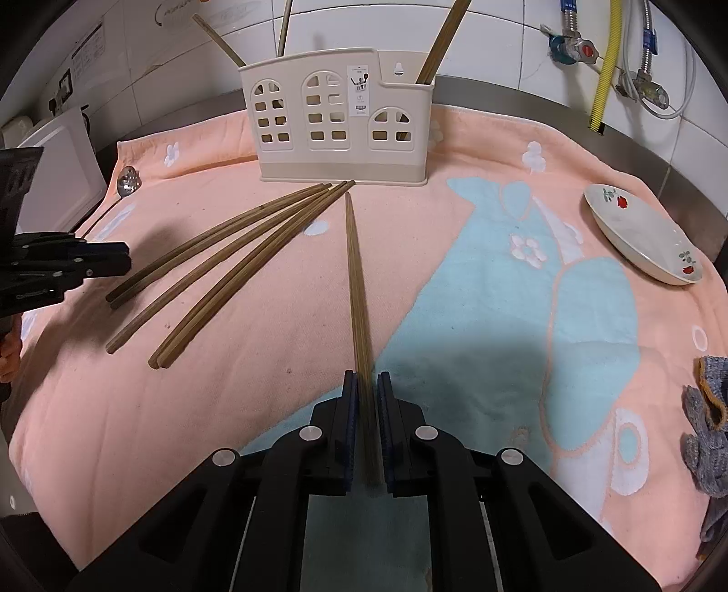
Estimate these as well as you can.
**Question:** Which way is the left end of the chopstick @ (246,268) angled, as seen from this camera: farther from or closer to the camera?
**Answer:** Closer.

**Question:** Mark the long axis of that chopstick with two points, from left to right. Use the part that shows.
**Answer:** (154,369) and (352,180)

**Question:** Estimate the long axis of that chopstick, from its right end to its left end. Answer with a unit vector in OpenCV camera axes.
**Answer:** (-0.46, 0.66, -0.60)

